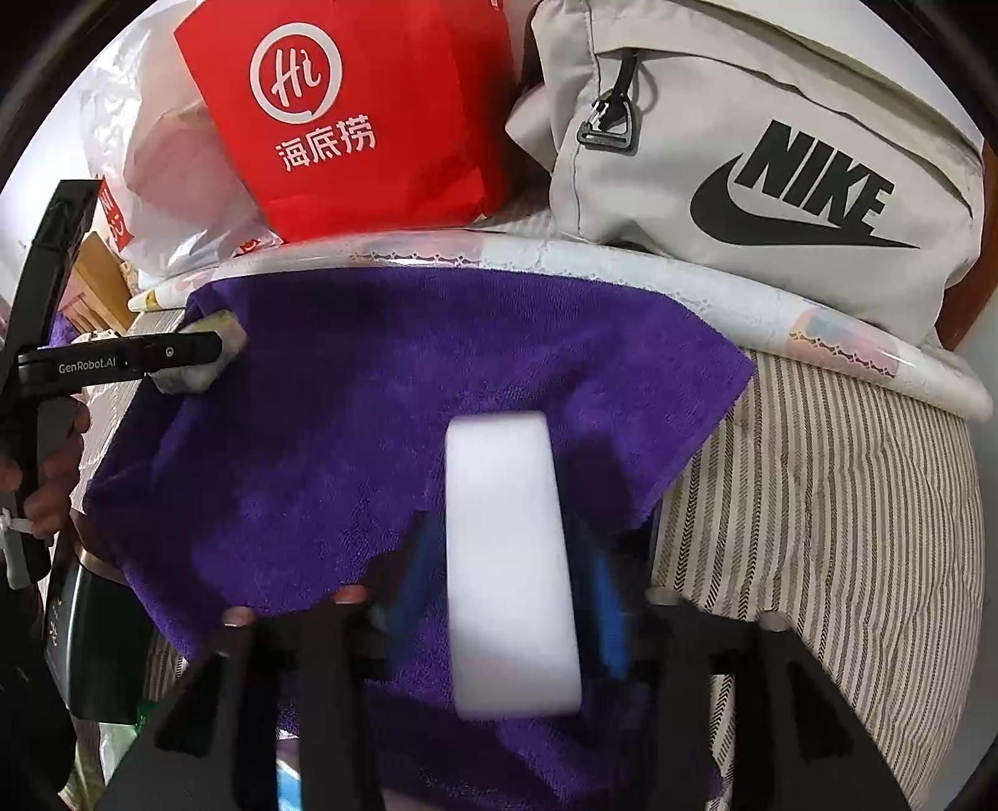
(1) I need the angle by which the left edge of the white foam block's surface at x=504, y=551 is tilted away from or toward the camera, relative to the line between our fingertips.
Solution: 3 degrees away from the camera
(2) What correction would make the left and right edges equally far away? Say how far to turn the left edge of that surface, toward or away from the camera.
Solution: turn it 4 degrees toward the camera
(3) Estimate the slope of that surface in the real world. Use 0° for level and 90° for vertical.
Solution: 6 degrees
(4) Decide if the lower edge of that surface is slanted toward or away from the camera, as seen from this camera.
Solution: toward the camera
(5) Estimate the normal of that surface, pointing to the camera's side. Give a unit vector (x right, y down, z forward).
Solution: (-0.07, -0.58, -0.81)
